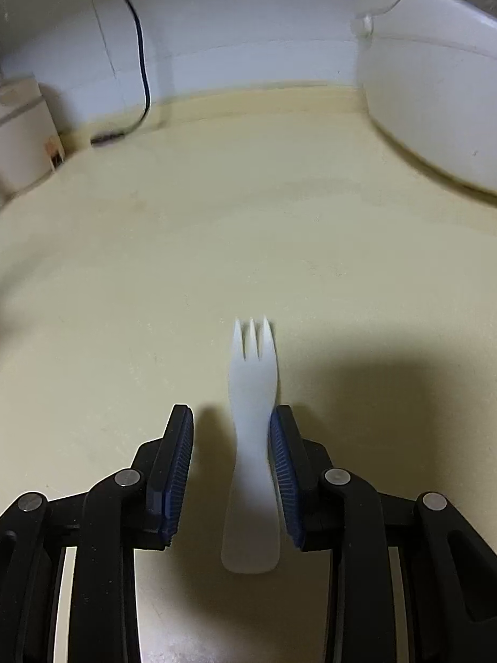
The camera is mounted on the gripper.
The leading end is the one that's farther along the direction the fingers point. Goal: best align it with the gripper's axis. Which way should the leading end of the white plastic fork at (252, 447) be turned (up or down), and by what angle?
Turn it down by 37 degrees
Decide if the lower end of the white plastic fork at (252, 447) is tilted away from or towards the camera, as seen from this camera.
Towards
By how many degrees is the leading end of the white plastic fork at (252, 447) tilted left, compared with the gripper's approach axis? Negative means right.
-3
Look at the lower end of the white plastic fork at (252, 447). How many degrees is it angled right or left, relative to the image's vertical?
Left by 1 degree
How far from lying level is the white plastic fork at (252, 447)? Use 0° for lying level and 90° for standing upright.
0 degrees
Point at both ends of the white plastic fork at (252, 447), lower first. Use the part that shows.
(250, 574) and (252, 317)
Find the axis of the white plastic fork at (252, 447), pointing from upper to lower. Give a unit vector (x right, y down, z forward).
x=0.00, y=0.78, z=-0.62
